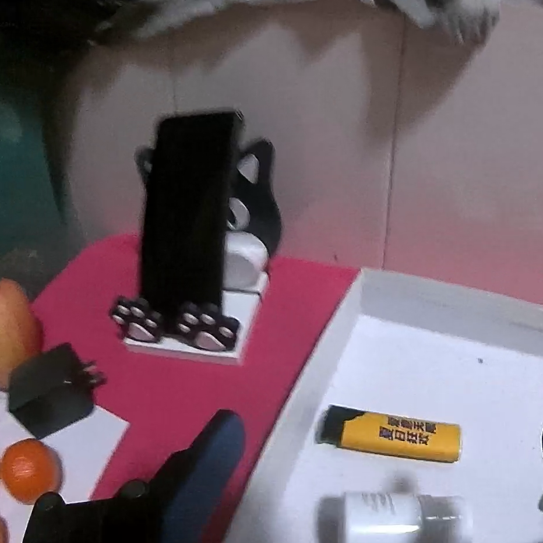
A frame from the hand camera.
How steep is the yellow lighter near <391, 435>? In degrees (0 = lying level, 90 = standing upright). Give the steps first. Ends: right <460, 445>; left <322, 422>
Axis, left to right (right, down, forward): [0.92, 0.14, -0.37]
Up: [-0.11, -0.80, -0.59]
Result: 0°
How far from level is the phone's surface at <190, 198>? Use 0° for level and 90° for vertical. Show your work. Normal (right, down, forward): [-0.27, 0.05, -0.96]
Up: [-0.11, -0.80, -0.59]
Result: 56°
